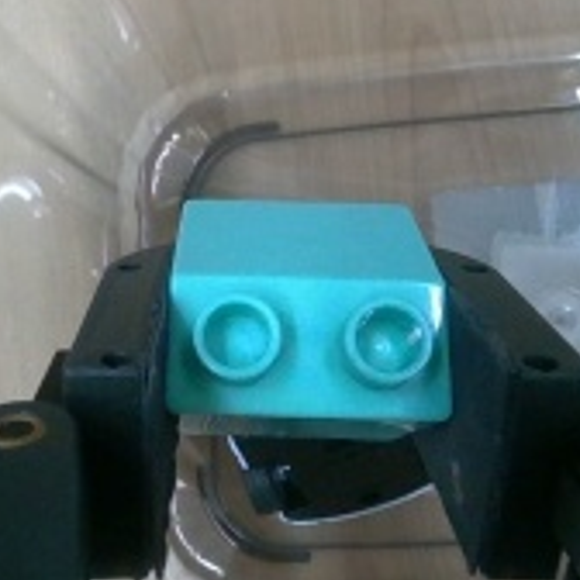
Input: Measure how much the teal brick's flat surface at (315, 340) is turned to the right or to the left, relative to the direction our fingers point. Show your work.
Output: Normal (right, down, forward): [0.07, -0.02, -1.00]
Fingers: [-0.09, -0.33, 0.94]
Result: left by 2 deg
